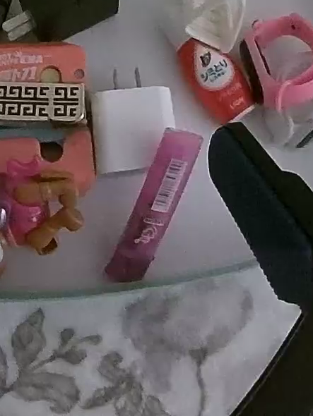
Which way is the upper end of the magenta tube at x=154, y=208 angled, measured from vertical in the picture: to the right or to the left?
Right.
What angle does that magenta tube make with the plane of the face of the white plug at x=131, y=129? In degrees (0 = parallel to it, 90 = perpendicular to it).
26°.
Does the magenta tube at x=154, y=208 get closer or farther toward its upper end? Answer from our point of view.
Closer.
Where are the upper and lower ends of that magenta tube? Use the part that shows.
x=184, y=130 and x=119, y=284
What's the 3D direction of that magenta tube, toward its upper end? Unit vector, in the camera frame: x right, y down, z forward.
x=0.34, y=-0.88, z=-0.34
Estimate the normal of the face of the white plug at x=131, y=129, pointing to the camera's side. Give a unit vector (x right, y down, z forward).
x=0.19, y=-0.06, z=-0.98
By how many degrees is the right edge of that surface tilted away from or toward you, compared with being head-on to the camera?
8° away.
